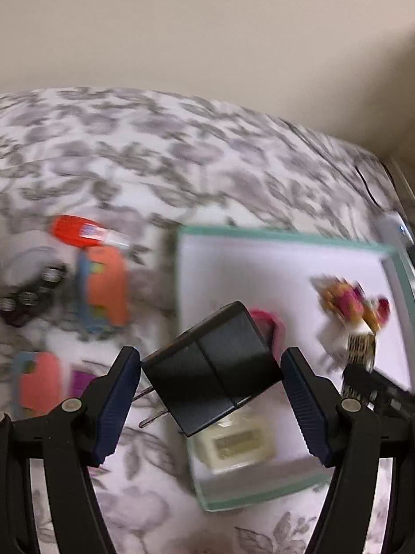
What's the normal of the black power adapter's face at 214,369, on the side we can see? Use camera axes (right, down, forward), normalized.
x=0.21, y=-0.20, z=-0.96
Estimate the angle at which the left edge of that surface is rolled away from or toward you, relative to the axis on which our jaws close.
11° toward
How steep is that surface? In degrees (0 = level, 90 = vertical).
14°
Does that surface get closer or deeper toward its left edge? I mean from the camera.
closer
